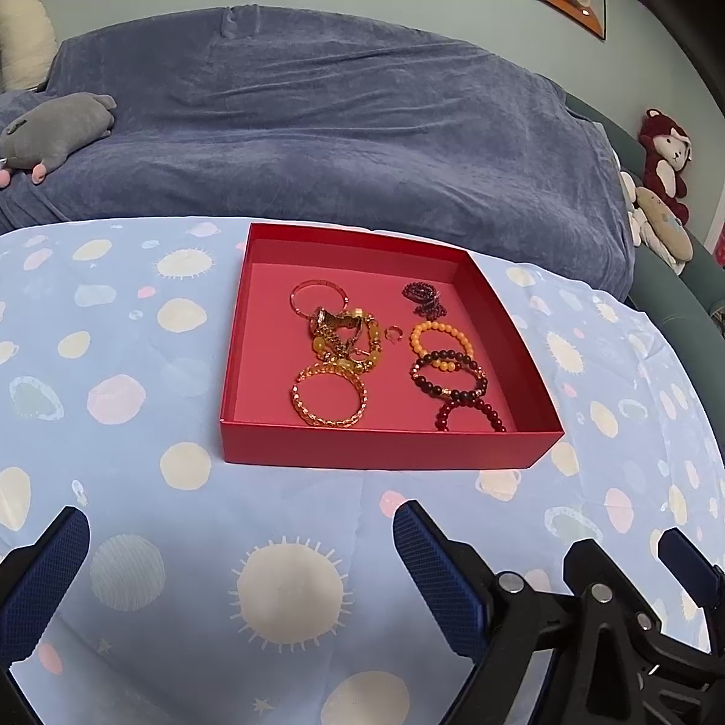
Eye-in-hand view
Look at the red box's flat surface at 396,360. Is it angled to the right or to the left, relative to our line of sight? To the right.
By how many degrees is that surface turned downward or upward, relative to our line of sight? 45° upward.
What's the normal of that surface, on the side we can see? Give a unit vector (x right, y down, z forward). x=0.23, y=-0.68, z=-0.70
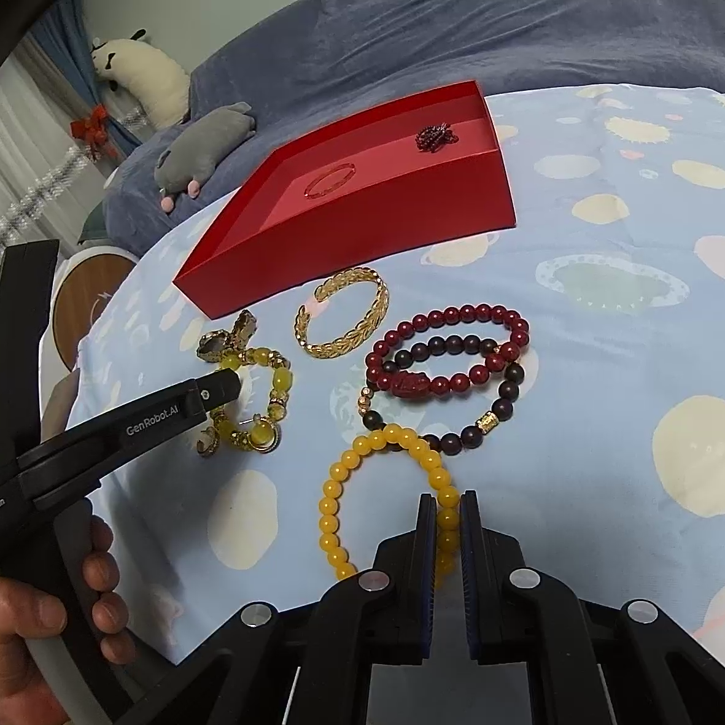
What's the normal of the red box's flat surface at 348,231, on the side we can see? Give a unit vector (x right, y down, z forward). x=-0.10, y=0.81, z=-0.57
